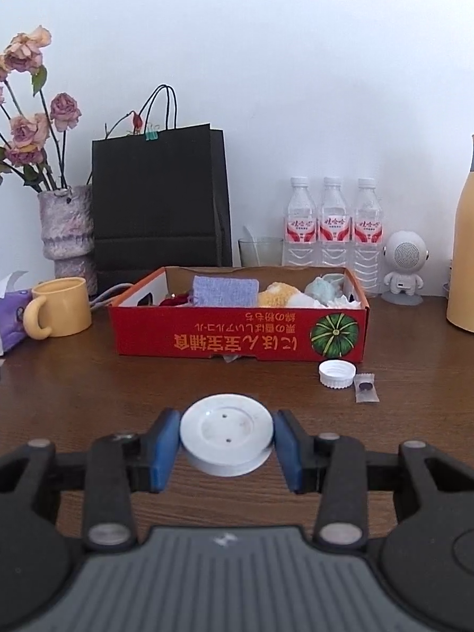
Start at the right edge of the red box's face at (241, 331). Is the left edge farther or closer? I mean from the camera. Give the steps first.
Normal (right, down, forward): x=-0.15, y=0.38, z=-0.91
Result: Farther.

